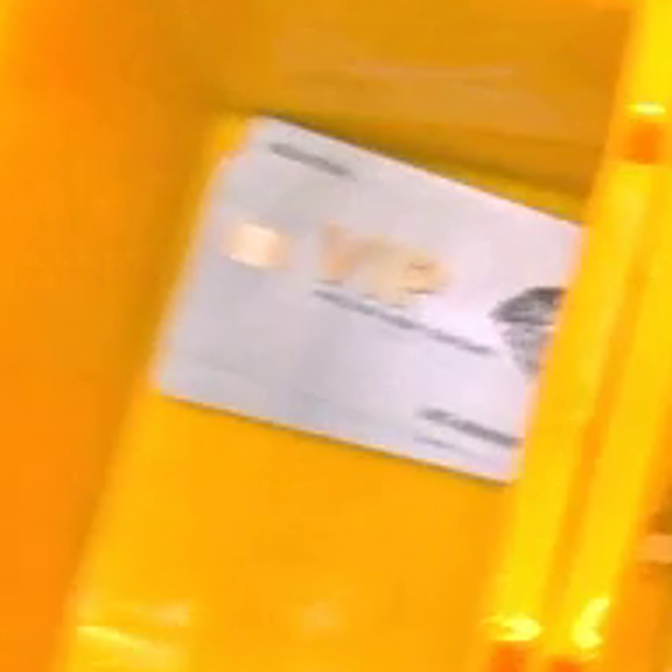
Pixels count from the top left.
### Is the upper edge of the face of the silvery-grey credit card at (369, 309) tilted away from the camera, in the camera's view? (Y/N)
Y

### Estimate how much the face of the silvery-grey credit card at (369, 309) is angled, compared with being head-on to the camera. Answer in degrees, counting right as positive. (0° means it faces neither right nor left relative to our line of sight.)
-14

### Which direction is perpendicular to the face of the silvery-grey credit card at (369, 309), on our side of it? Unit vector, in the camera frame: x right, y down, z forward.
x=-0.25, y=-0.34, z=-0.91

